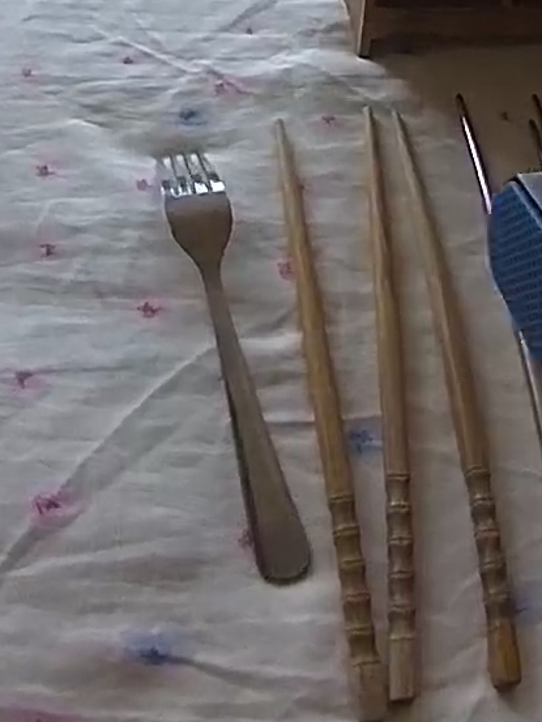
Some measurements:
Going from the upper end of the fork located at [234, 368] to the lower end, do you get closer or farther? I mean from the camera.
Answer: Closer.
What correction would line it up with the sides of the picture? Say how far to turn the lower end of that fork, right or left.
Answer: Turn it left by 14°.
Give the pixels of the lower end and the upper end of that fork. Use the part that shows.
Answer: [289, 583] and [181, 148]
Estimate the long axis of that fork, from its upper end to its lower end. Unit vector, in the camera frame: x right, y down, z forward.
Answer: [0.24, 0.88, -0.40]
